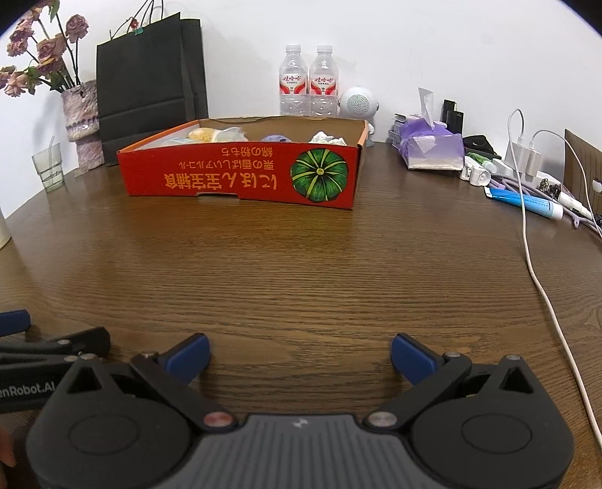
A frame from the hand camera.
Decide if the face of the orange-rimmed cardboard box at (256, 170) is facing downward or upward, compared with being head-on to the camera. Downward.
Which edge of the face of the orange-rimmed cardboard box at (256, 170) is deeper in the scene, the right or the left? The left edge.
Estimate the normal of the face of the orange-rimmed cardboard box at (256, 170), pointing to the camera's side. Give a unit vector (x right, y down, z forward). x=-0.23, y=0.55, z=-0.80
